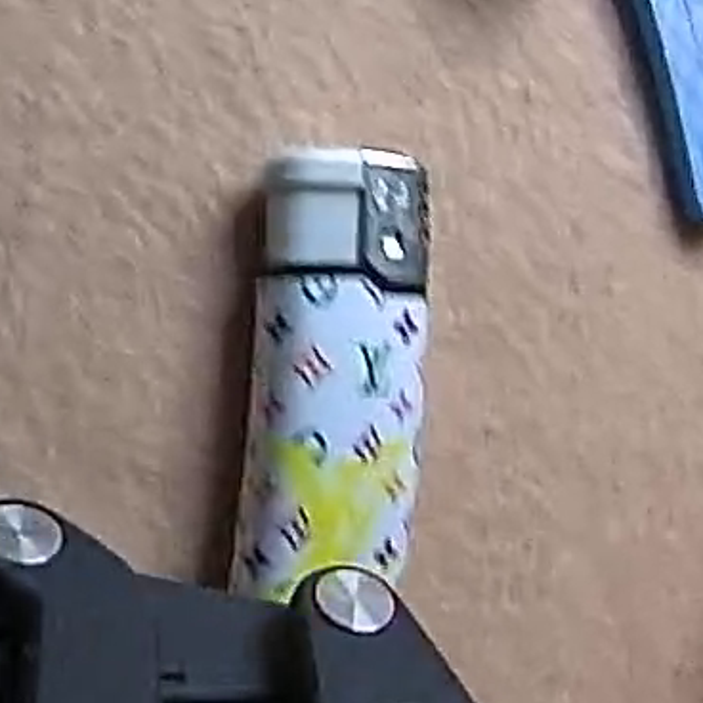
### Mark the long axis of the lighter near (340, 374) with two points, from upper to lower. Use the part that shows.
(346, 145) and (313, 601)

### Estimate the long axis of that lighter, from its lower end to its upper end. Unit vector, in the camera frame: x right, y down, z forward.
x=0.01, y=-1.00, z=0.05

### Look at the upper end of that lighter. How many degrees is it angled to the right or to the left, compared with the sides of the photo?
4 deg right.

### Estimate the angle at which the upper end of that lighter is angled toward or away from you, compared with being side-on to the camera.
2 deg away.

